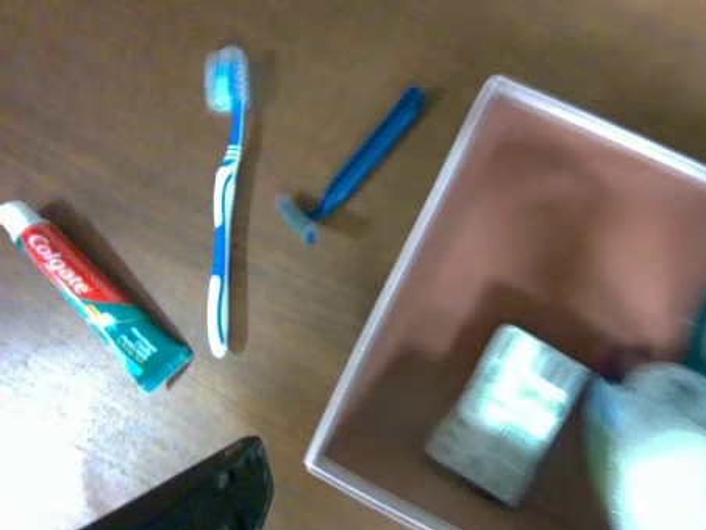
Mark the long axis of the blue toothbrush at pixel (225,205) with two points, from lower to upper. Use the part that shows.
(215,357) and (235,47)
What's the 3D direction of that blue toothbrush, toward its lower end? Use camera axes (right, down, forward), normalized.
[-0.05, 1.00, -0.08]
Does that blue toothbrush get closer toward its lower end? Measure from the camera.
yep
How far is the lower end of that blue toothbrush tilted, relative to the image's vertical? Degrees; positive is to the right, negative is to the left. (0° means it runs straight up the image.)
-4
